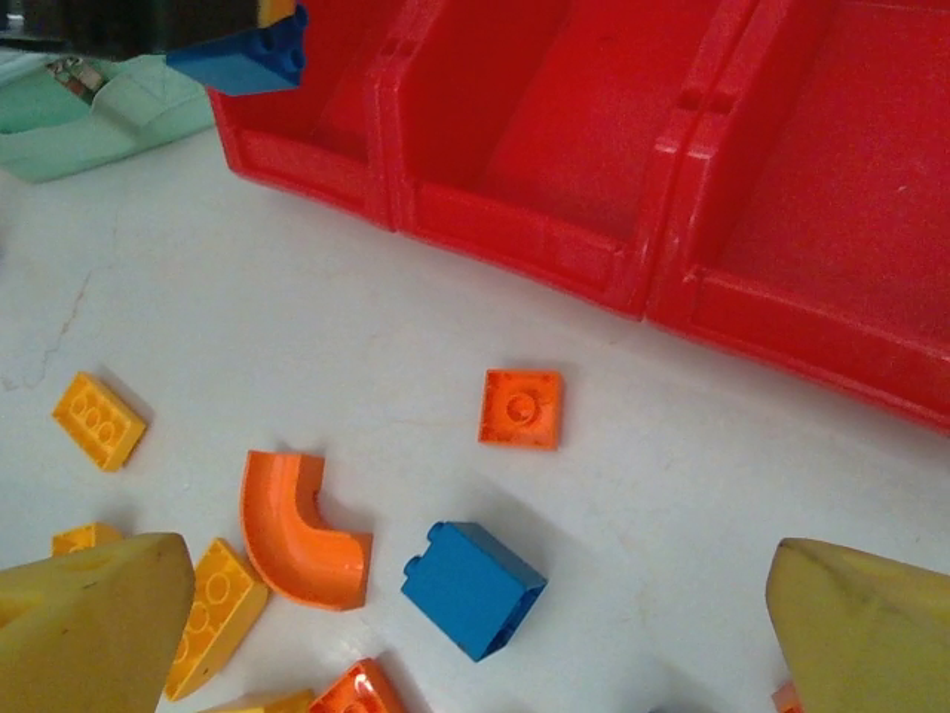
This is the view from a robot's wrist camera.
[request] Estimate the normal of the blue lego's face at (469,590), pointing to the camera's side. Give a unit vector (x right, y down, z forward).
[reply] [-0.35, -0.28, -0.89]
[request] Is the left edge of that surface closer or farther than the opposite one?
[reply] Farther.
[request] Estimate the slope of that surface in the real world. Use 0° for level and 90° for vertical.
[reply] 1°.
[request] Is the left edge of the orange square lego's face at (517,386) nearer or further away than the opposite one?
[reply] Further away.
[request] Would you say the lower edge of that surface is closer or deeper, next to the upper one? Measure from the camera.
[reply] Closer.
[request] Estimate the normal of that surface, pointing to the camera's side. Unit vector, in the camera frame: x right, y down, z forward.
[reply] [-0.30, -0.18, -0.93]
